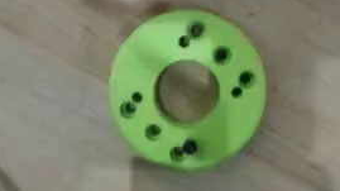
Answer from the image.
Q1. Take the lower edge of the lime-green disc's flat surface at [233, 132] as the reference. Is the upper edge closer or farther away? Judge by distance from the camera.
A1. Closer

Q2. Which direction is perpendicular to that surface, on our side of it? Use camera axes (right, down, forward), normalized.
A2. x=-0.03, y=0.16, z=-0.99

